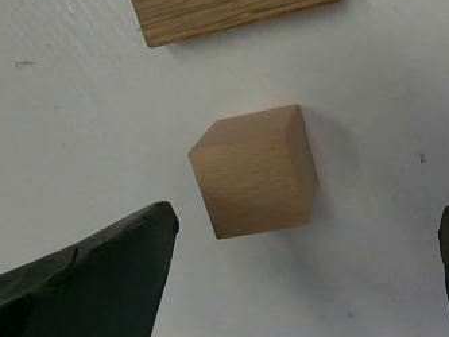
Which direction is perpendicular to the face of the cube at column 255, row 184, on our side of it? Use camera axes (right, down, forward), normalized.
(-0.25, 0.37, -0.90)
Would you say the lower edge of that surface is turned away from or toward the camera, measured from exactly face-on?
away from the camera
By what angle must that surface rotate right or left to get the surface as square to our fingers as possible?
turn it right by 4°
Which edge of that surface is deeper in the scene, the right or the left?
the left edge
